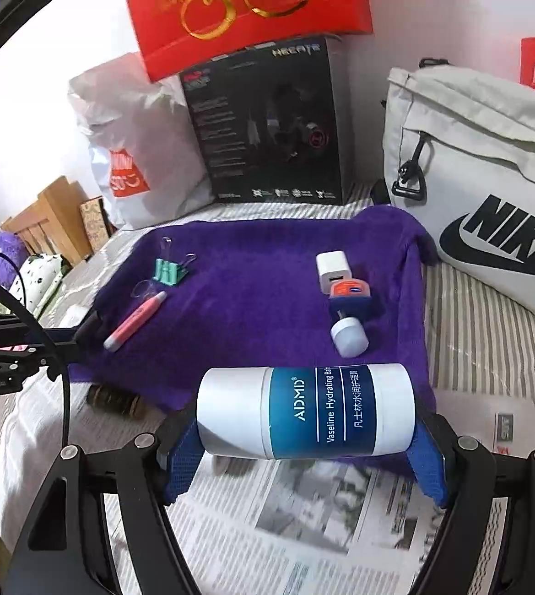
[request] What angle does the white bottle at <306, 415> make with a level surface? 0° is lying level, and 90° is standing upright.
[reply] 6°.
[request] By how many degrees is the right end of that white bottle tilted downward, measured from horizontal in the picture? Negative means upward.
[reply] 0
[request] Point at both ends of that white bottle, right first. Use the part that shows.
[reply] <415, 409> and <197, 411>
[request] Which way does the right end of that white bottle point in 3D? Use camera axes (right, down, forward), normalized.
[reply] (0.99, -0.03, -0.17)
